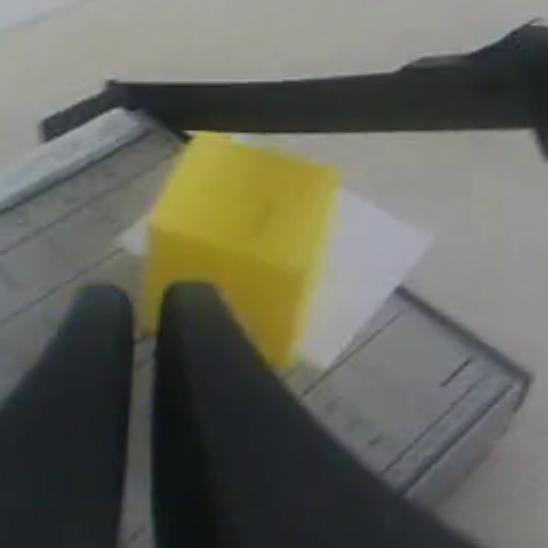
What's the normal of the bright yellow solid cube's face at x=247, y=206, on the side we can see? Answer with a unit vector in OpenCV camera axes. (0.08, -0.65, -0.76)
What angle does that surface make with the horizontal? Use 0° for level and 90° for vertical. 3°
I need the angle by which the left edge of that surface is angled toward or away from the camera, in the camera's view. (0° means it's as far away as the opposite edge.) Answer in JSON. {"direction": "toward", "degrees": 5}
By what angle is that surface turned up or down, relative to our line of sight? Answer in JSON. {"direction": "up", "degrees": 44}
